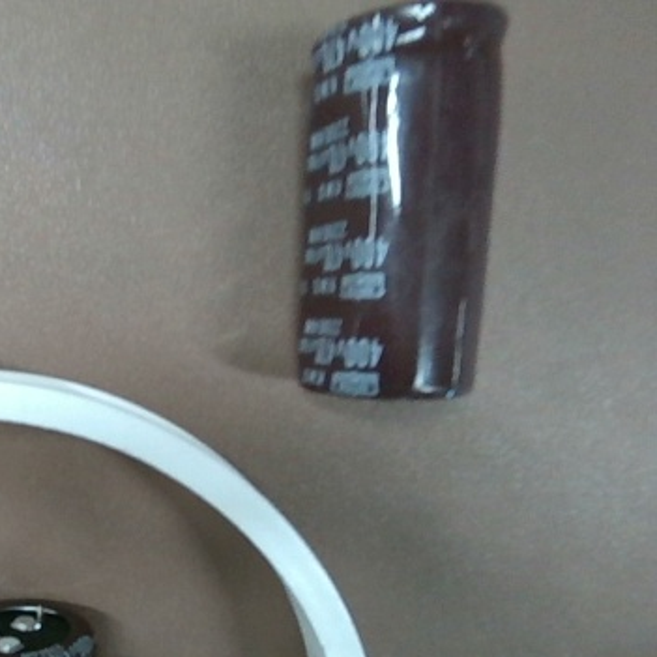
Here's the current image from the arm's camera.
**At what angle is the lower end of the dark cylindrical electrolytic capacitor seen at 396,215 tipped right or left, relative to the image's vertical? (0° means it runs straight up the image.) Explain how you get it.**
Ends: lower 385,397; upper 409,3
Result: left by 3°

